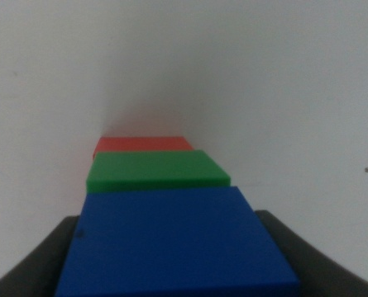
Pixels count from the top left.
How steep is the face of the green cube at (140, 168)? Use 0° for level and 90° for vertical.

87 degrees

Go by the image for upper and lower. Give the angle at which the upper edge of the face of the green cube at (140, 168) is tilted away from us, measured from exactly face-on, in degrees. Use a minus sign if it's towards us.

74

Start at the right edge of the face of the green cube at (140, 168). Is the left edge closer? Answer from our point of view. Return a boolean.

true

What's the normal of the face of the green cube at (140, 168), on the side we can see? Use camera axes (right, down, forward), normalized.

(0.11, -0.97, -0.21)

